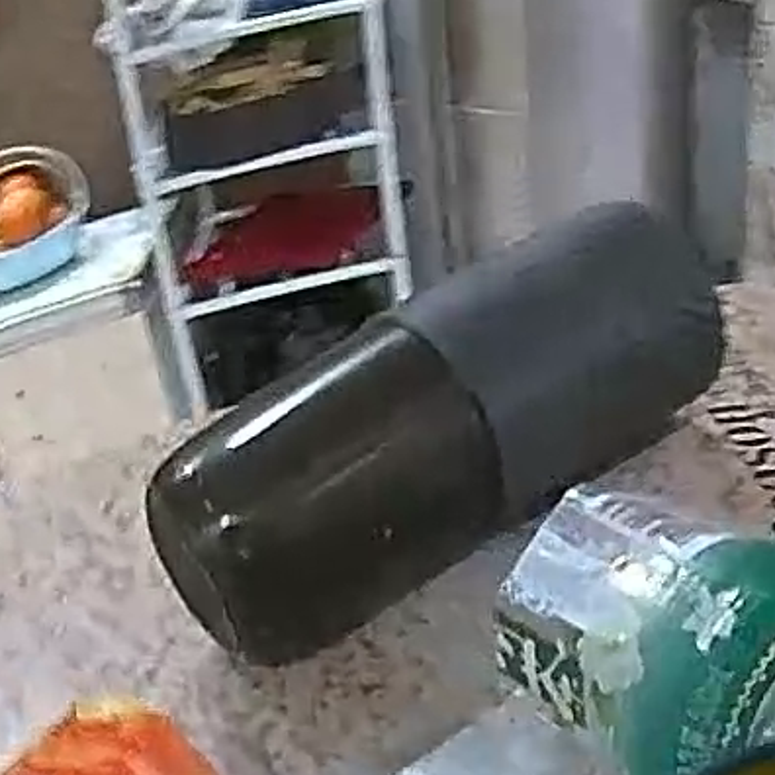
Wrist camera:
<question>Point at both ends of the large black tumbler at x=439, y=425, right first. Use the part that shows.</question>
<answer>x=707, y=267 and x=187, y=605</answer>
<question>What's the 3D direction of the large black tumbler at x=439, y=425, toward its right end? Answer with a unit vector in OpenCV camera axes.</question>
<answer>(0.80, -0.48, 0.37)</answer>
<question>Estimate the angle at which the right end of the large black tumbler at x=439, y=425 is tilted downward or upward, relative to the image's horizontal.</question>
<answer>33 degrees up</answer>
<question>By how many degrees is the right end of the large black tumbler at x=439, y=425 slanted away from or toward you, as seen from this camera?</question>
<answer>24 degrees away</answer>
